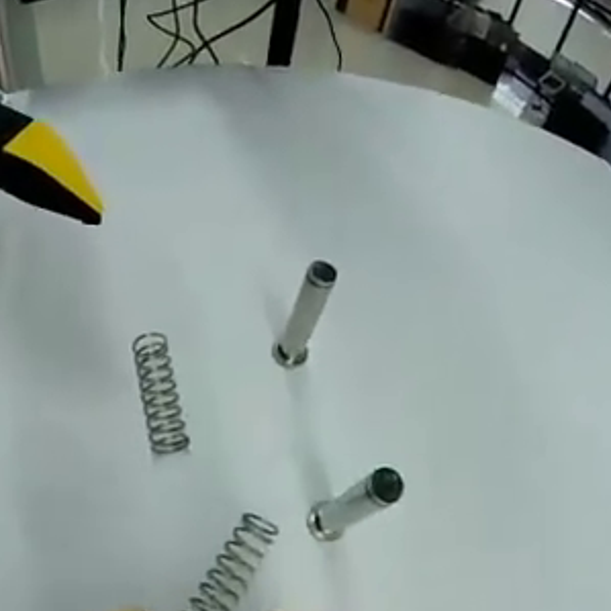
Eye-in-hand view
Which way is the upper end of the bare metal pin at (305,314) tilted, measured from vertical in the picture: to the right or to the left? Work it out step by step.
Ends: upper (326,262); lower (283,366)
Result: To the right.
